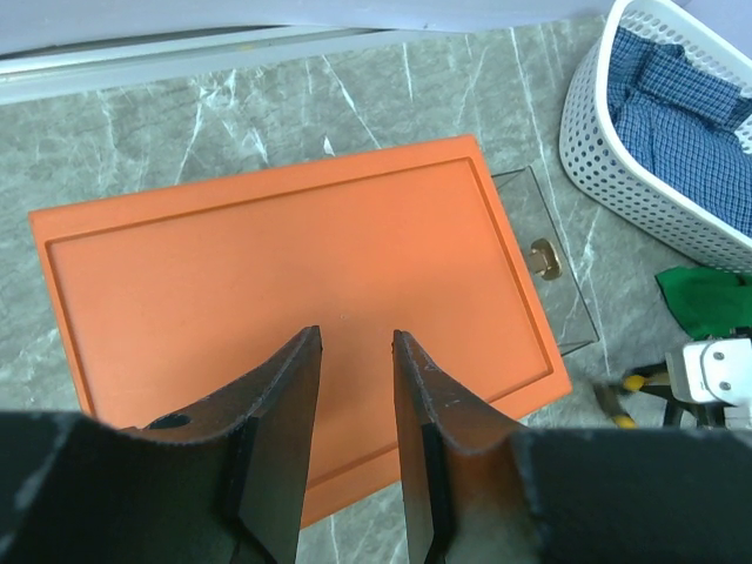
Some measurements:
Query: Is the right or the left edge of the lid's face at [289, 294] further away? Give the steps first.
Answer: Normal (right, down, forward): [0.35, -0.22, -0.91]
Result: right
